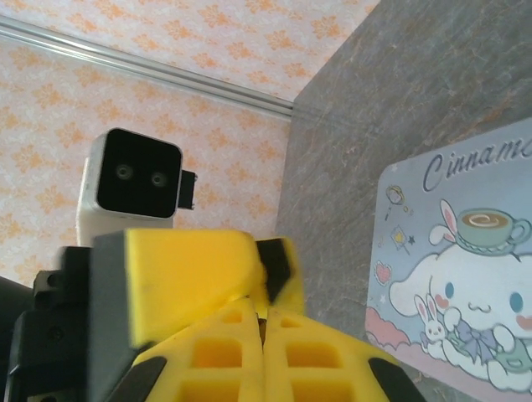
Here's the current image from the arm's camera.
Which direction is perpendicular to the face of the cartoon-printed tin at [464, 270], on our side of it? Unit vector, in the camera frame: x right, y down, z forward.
x=-0.95, y=-0.18, z=-0.27
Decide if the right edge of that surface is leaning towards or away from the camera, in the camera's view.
towards
